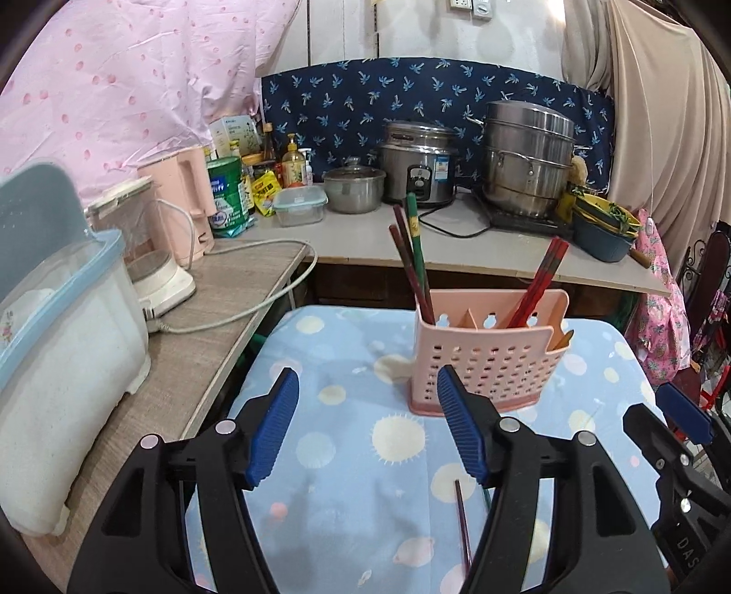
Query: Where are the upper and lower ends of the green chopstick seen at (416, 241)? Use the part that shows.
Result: (408, 192) and (422, 290)
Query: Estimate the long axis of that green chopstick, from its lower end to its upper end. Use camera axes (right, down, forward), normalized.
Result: [-0.18, -0.94, -0.31]
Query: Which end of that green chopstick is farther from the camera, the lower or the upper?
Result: Lower
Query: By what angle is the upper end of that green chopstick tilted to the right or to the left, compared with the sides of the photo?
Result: 8 deg left
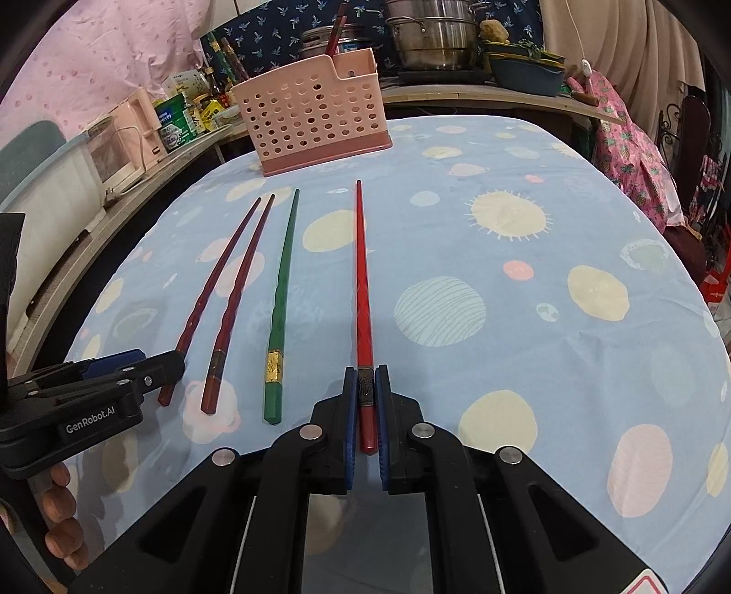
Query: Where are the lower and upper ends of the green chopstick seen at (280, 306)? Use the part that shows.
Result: (272, 424) and (297, 188)
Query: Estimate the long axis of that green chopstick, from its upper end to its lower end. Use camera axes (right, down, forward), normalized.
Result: [0.13, 0.71, -0.70]
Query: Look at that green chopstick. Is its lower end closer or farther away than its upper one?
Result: Closer
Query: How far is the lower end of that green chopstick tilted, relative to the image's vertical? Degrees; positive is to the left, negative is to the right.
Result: 6
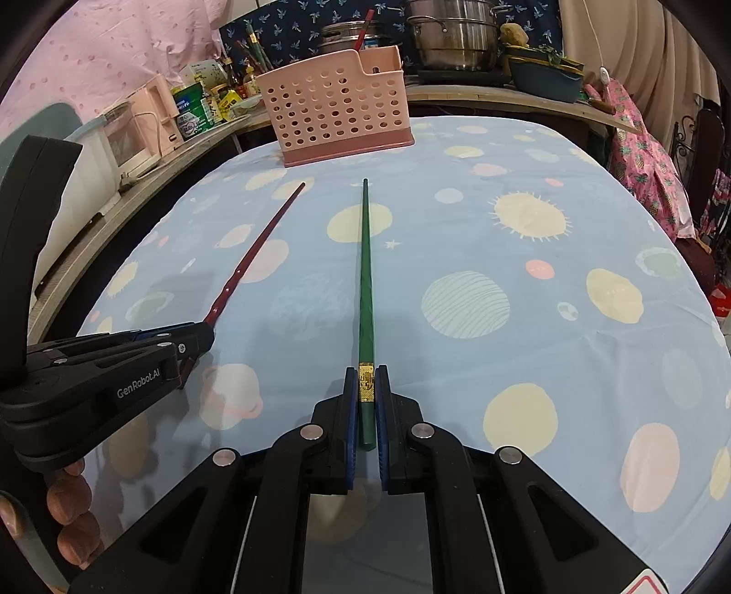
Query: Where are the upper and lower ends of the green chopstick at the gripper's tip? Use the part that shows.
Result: (365, 179) and (367, 450)
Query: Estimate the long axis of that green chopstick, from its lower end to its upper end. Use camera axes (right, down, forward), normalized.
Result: [0.00, -0.73, 0.69]
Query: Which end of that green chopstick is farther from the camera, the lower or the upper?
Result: Upper
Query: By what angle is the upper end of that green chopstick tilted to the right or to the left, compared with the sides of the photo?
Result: 0 deg
